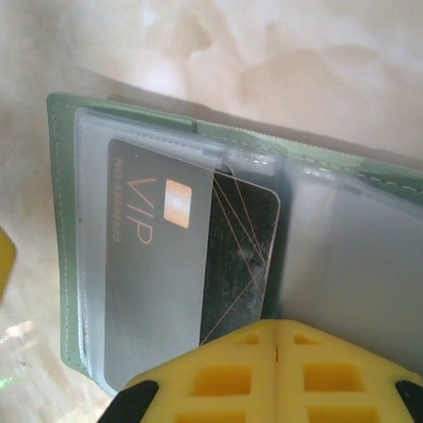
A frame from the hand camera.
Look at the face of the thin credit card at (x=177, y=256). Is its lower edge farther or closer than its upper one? Farther
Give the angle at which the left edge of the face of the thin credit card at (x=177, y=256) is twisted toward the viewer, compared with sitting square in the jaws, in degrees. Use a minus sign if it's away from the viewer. -30
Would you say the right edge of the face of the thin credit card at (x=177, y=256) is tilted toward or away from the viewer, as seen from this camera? Toward the viewer
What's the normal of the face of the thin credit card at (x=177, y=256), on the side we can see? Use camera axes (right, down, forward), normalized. (-0.64, 0.21, -0.74)
